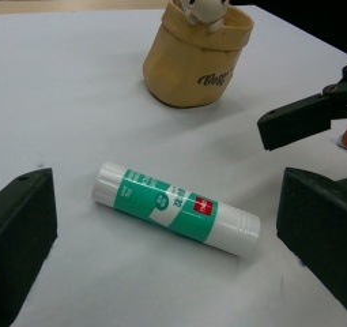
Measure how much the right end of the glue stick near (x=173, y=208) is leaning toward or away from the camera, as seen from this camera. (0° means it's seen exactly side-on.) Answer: away from the camera by 3°
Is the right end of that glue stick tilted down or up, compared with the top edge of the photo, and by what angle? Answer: down by 20°
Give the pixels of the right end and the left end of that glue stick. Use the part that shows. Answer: (x=257, y=239) and (x=96, y=180)
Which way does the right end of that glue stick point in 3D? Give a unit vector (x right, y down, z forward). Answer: [0.94, 0.34, 0.00]
